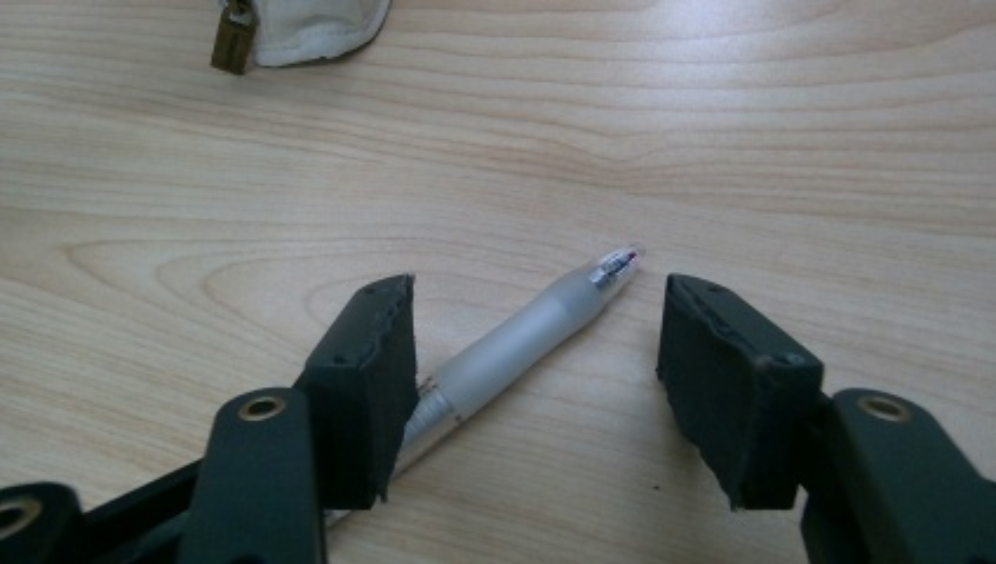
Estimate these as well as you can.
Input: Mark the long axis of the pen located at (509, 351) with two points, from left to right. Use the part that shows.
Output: (378, 459) and (636, 248)
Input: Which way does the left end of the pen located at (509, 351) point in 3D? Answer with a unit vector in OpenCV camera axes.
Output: [-0.77, 0.59, -0.23]
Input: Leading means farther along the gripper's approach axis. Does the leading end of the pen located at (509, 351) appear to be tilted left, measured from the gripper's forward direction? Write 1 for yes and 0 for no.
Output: 0
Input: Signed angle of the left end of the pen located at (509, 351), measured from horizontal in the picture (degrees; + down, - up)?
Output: 39
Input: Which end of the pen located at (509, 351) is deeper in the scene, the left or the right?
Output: Right.
